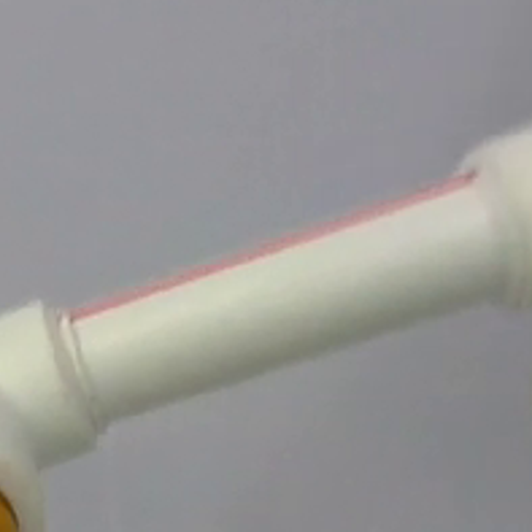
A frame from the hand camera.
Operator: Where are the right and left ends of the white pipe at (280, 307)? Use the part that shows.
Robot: (500, 232) and (84, 375)
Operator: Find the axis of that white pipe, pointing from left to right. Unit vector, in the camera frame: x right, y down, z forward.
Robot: [0.95, -0.30, 0.11]
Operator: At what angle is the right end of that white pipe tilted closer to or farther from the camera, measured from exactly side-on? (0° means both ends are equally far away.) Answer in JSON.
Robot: {"direction": "farther", "degrees": 7}
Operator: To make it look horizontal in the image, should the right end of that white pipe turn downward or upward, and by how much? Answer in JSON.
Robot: {"turn": "down", "degrees": 19}
